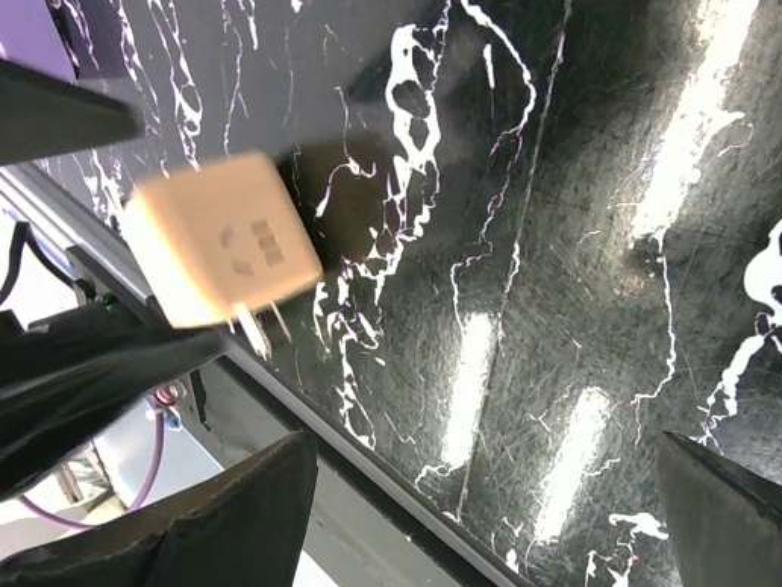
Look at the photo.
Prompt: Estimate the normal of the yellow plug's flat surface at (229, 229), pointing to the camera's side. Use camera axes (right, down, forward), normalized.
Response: (0.53, -0.13, -0.84)

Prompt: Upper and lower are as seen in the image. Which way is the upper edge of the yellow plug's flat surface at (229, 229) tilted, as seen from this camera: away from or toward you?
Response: away from me

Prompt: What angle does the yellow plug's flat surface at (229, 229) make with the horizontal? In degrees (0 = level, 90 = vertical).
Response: 87°

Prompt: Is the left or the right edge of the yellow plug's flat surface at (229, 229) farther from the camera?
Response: the right edge

